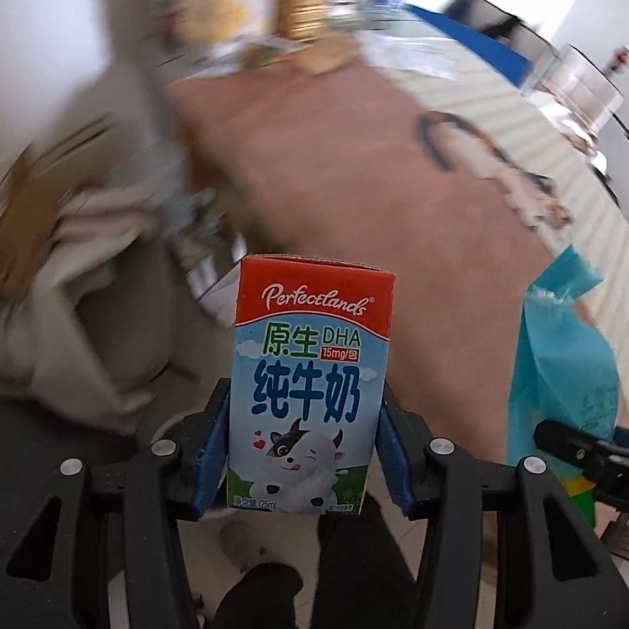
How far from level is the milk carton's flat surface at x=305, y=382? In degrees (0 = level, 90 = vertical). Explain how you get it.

Normal (right, down, forward): (0.09, 0.04, -1.00)
Up: (0.16, -0.27, -0.95)
Result: 19 degrees

